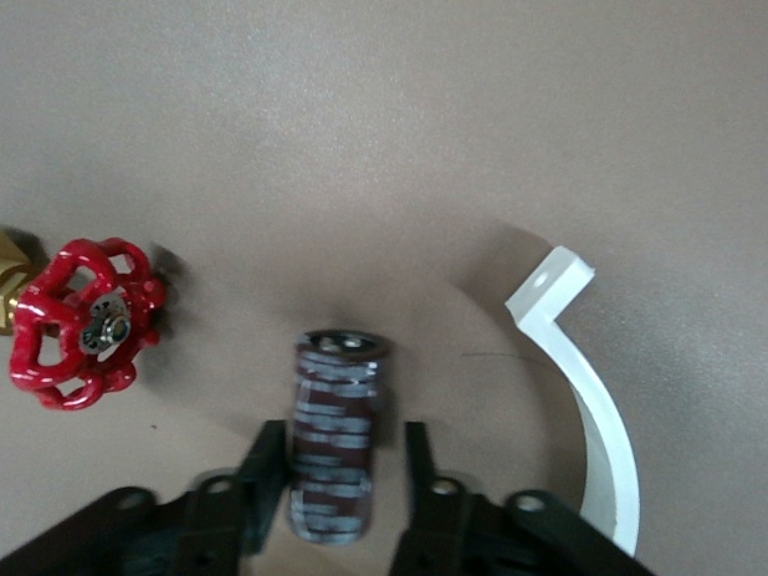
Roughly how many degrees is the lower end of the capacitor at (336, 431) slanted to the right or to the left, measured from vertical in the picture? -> 7° left.
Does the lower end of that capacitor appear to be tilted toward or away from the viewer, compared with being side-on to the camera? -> Away.
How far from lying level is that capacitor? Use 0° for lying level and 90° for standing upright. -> 4°.
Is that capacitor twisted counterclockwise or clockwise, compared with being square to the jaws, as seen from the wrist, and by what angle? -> 8° CW.
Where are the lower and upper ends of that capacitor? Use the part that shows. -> (323, 544) and (348, 330)
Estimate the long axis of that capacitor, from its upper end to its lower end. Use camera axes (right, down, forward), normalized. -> x=-0.12, y=0.99, z=0.11
